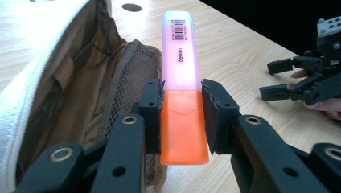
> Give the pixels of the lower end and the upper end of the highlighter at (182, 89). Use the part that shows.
(187, 164) and (176, 10)
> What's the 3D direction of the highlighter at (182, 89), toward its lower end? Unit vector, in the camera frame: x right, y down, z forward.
x=0.03, y=0.88, z=-0.47
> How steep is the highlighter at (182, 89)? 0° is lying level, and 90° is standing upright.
14 degrees
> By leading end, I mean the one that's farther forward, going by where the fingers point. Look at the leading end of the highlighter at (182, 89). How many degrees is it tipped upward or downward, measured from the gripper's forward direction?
45 degrees up
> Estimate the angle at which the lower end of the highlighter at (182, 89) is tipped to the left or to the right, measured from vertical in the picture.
4 degrees right
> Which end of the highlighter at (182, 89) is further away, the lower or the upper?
upper
